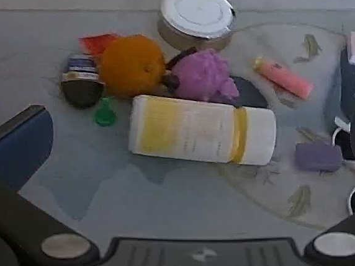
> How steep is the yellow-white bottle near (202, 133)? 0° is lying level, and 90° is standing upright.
2°
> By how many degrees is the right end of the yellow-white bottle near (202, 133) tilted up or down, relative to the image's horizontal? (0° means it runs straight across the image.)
7° down
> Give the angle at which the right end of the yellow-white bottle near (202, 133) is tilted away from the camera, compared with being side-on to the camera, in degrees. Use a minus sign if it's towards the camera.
11
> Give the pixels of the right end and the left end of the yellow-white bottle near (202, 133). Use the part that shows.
(275, 141) and (130, 123)
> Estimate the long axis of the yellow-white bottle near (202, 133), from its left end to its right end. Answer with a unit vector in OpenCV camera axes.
(0.98, 0.13, 0.13)
